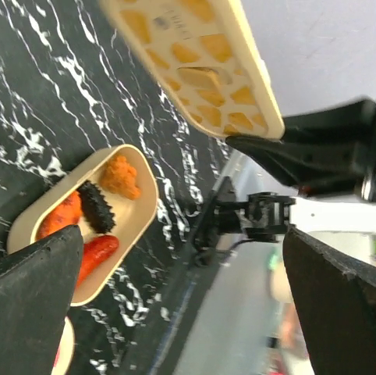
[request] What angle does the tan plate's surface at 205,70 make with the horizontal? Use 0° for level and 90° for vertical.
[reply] 77 degrees
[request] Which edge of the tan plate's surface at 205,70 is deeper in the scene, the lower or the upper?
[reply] lower
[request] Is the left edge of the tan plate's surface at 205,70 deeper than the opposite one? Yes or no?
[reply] yes
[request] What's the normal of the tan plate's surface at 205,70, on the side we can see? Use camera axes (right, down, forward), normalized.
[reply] x=-0.39, y=0.87, z=-0.30
